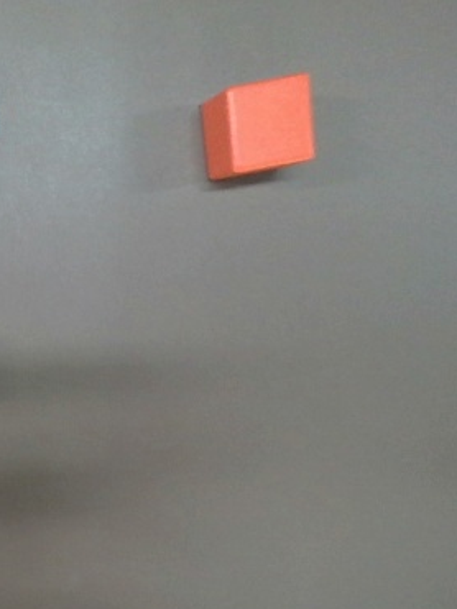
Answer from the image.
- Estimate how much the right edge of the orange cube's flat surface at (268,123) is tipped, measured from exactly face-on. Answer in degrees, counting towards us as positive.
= -21
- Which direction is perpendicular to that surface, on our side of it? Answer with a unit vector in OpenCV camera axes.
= x=0.32, y=0.09, z=-0.94
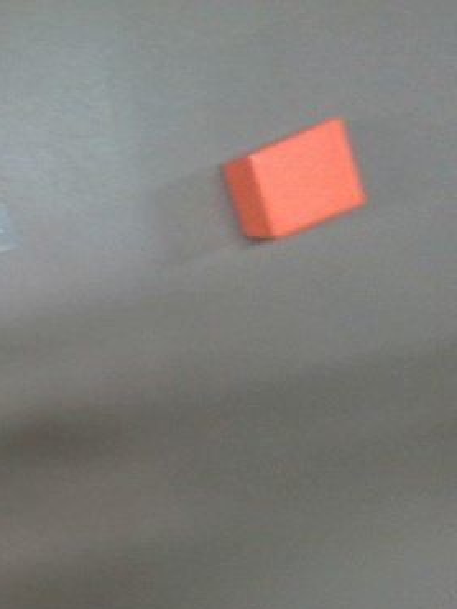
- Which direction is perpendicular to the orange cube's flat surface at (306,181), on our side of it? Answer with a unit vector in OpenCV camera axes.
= x=0.30, y=0.11, z=-0.95
